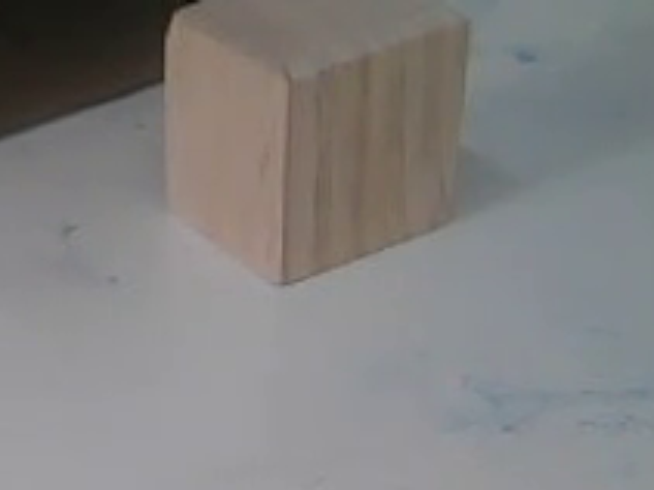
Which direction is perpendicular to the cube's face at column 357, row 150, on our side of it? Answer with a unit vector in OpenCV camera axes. x=0.58, y=0.40, z=-0.71
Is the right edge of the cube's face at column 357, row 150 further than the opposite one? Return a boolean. True
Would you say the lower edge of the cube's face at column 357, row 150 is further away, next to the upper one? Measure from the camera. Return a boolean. True
